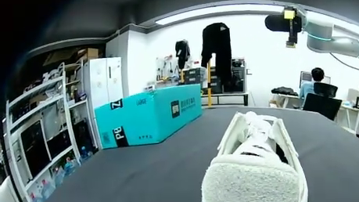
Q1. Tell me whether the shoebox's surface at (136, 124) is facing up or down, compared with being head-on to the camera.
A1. down

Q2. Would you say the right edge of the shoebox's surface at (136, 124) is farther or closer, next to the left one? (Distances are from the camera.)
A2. closer

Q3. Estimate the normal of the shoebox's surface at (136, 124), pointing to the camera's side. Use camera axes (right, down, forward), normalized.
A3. x=-0.40, y=0.14, z=-0.91

